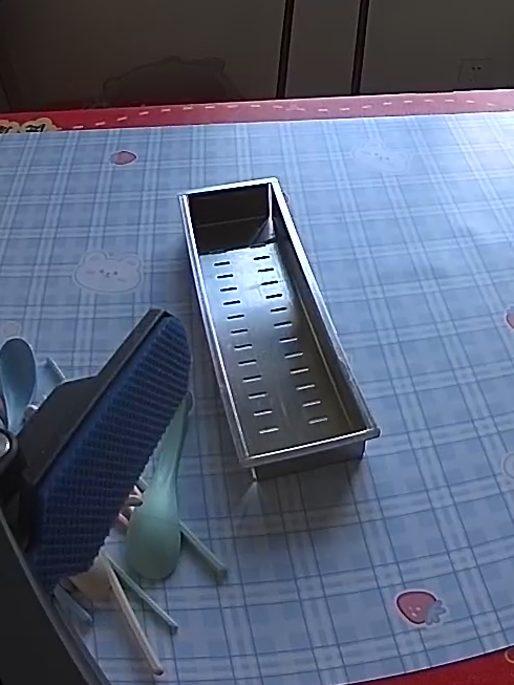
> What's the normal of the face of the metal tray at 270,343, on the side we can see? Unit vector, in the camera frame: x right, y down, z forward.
(-0.05, -0.60, -0.80)
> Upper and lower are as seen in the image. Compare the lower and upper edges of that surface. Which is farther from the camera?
upper
